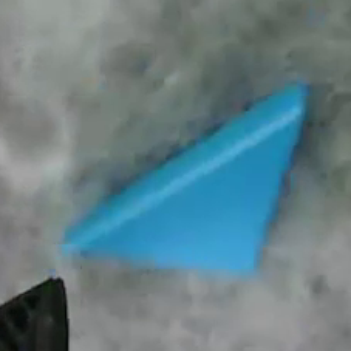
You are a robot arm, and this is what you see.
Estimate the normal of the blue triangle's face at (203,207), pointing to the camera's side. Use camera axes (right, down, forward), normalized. [0.02, 0.51, -0.86]
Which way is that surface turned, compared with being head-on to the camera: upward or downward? down
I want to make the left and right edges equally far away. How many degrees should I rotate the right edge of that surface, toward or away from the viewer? turn it toward the viewer by 3°
